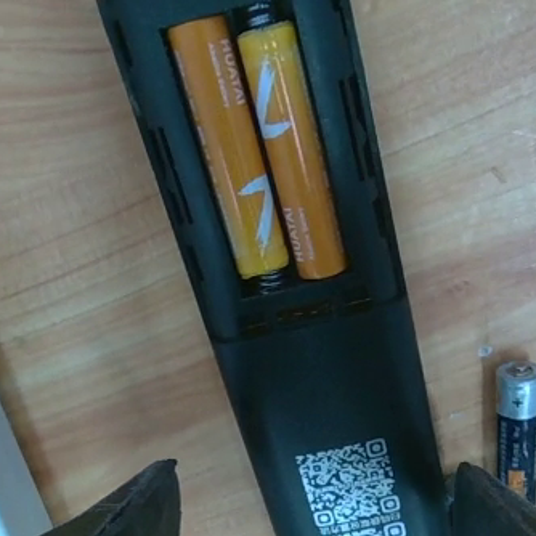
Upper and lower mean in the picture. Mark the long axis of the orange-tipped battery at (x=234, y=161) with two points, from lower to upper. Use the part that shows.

(x=268, y=286) and (x=196, y=20)

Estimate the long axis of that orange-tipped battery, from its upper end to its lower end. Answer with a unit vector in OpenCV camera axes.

[0.25, 0.94, 0.24]

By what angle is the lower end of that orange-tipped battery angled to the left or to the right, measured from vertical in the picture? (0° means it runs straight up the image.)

To the right by 15°

